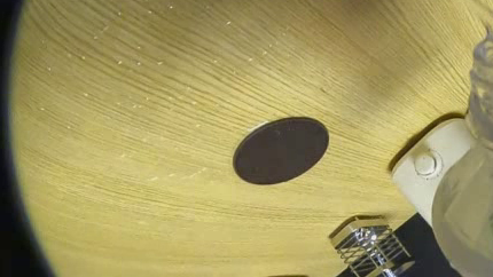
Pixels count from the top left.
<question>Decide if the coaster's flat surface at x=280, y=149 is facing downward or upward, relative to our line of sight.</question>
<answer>downward</answer>
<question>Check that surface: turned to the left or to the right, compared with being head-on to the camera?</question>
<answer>to the right</answer>
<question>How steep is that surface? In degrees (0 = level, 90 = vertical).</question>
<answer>0 degrees</answer>
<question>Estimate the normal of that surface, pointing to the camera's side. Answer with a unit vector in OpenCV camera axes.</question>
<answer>[0.27, 0.74, -0.62]</answer>
